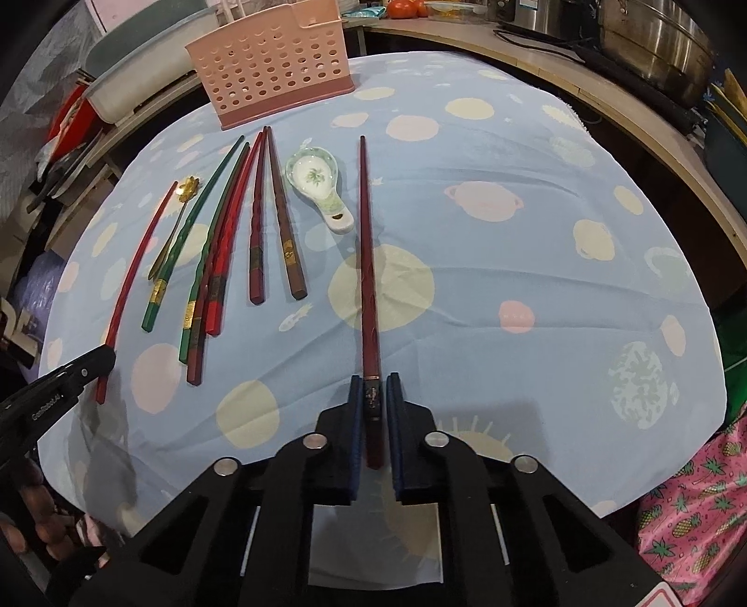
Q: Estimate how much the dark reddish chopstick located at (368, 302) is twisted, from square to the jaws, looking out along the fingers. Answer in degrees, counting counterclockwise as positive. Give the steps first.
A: Ends: upper (362, 136); lower (376, 469)
Axis, lower to upper (right, down, forward): (-0.04, -0.87, 0.49)
Fingers: (0.01, -0.22, 0.98)
Result: 4
